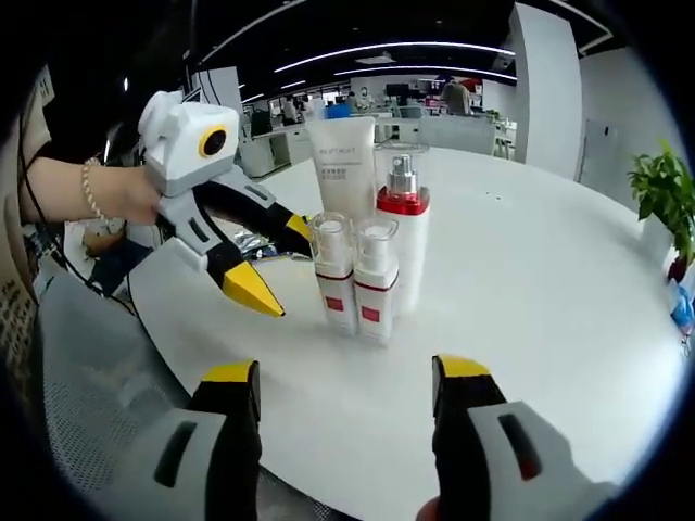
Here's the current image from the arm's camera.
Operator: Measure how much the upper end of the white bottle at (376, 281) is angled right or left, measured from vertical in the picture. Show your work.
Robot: Ends: upper (375, 218); lower (375, 343)
Result: 0 degrees
